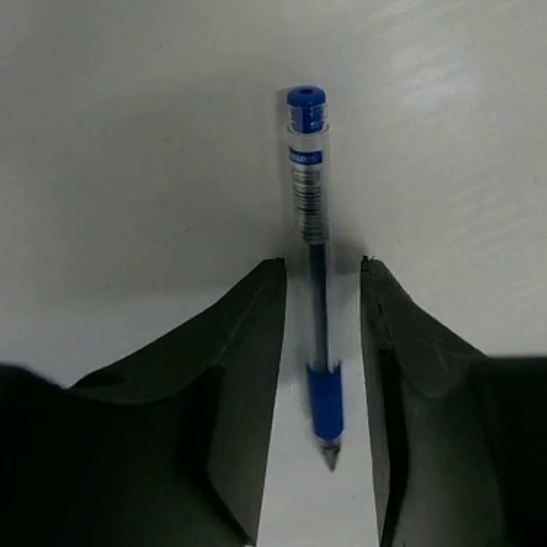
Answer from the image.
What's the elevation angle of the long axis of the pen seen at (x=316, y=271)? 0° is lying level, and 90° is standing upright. 1 degree
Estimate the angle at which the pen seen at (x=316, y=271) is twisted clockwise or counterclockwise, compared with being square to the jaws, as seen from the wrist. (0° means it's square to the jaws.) 1 degree counterclockwise
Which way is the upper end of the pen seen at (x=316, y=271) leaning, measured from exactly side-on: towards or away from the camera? towards
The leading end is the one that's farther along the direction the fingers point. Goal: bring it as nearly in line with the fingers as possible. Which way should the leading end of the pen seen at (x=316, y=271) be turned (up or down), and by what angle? turn it 72 degrees down
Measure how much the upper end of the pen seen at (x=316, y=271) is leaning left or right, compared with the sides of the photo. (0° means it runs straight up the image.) 4 degrees left
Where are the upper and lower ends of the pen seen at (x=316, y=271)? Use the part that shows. (x=304, y=86) and (x=329, y=470)
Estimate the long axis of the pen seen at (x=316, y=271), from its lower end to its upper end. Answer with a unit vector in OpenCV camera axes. [-0.10, -0.78, -0.62]
